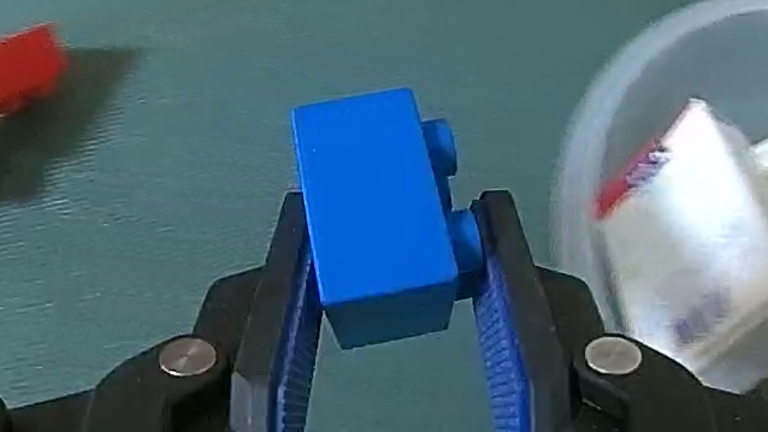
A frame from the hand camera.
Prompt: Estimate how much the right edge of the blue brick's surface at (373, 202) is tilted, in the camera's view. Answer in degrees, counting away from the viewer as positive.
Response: -4

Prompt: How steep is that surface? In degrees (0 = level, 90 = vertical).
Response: 10 degrees.

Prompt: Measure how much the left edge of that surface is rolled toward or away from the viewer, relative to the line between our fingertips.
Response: Away by 4 degrees.

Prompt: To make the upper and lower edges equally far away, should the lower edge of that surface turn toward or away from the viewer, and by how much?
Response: Turn it away from the viewer by 28 degrees.

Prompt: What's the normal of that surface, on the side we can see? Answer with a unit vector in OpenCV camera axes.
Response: (-0.06, -0.45, -0.89)

